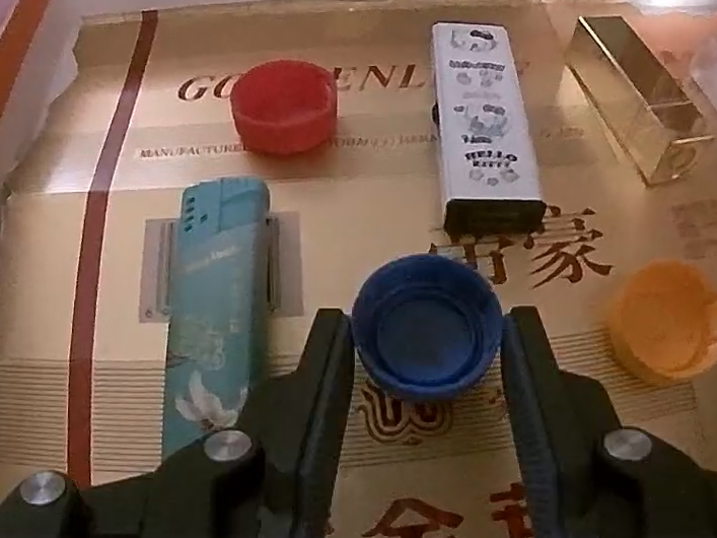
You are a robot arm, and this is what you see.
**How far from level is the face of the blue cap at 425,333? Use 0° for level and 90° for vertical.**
18°.

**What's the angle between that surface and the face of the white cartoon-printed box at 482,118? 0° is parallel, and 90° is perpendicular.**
23°.

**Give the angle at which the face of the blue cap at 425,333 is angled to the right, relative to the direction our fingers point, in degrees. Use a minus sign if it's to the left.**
2

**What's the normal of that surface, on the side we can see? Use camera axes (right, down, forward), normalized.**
x=-0.07, y=-0.20, z=-0.98

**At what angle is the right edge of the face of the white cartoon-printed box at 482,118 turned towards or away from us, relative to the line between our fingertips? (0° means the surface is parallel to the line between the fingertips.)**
5° away.

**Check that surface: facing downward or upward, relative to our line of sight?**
Up.

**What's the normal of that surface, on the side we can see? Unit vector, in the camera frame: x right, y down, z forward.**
x=0.00, y=-0.56, z=-0.83

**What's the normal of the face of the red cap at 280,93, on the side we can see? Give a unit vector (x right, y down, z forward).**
x=0.01, y=-0.42, z=-0.91

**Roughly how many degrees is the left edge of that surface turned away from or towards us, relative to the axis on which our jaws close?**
5° towards.

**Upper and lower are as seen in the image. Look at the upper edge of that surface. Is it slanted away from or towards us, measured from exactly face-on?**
Away.

